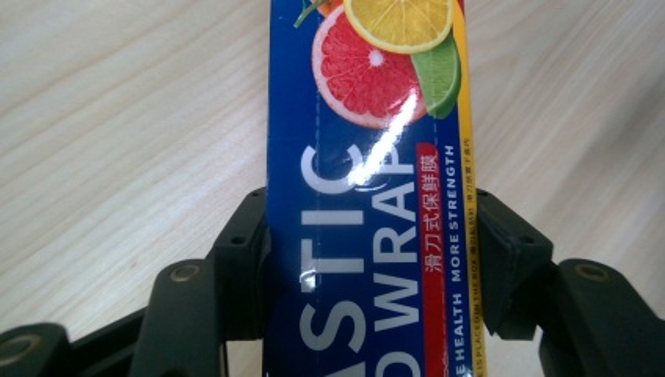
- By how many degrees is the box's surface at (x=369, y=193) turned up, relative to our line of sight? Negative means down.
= 7
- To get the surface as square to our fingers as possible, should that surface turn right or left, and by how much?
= turn it left by 3 deg
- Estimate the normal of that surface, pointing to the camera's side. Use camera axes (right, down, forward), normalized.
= (0.05, -0.14, -0.99)
